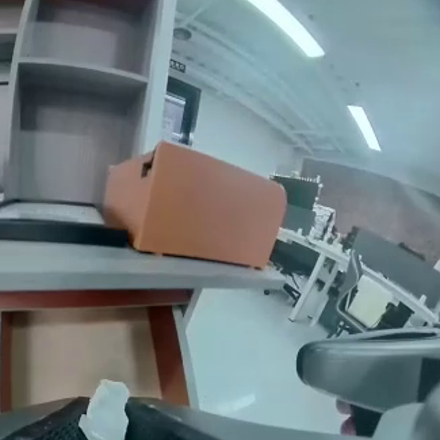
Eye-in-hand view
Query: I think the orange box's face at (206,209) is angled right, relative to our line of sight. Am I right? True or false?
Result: true
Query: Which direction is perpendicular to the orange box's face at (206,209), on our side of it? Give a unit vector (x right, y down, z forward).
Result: [0.60, 0.18, -0.78]
